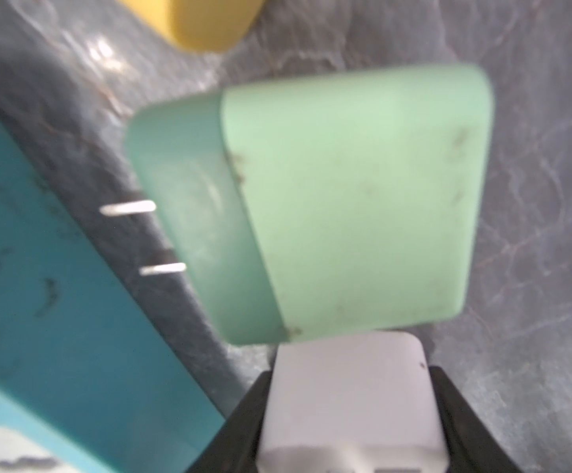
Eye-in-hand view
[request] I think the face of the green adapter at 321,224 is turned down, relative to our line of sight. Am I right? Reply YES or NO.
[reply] YES
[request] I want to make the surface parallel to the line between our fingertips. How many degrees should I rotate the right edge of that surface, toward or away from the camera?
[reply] Turn it 3 degrees toward the camera
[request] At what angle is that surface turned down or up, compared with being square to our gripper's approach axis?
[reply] 4 degrees down
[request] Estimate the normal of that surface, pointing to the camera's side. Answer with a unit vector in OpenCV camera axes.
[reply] x=-0.13, y=0.51, z=-0.85
